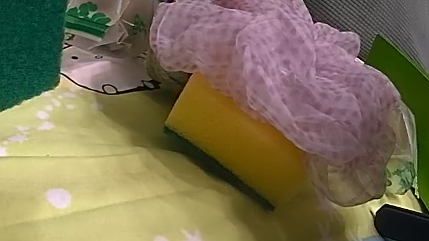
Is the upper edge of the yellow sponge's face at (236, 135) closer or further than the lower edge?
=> Closer
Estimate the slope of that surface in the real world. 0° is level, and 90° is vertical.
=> 86°
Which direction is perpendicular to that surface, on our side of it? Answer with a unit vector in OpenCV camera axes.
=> [-0.28, 0.45, -0.85]
